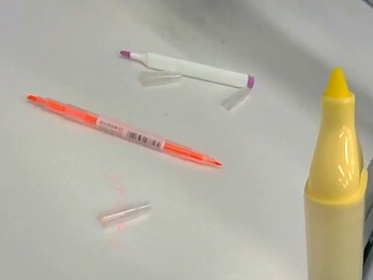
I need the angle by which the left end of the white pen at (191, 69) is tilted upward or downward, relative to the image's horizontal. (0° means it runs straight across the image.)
Up by 13 deg.
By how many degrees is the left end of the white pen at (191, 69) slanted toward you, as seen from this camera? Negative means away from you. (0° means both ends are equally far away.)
8
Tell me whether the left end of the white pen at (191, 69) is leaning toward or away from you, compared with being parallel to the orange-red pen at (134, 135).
Toward.
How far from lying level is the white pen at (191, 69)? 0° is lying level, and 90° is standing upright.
1 deg.
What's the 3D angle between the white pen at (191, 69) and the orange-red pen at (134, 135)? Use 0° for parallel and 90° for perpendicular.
16 deg.
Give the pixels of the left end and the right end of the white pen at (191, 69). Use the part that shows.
(120, 53) and (254, 83)
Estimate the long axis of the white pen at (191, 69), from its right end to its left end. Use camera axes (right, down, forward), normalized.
(-0.98, -0.11, -0.14)
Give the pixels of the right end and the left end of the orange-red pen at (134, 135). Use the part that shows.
(220, 165) and (28, 96)
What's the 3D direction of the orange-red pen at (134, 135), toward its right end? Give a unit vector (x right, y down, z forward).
(0.95, 0.32, -0.05)
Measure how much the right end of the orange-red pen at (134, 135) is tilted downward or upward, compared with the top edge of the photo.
Down by 20 deg.
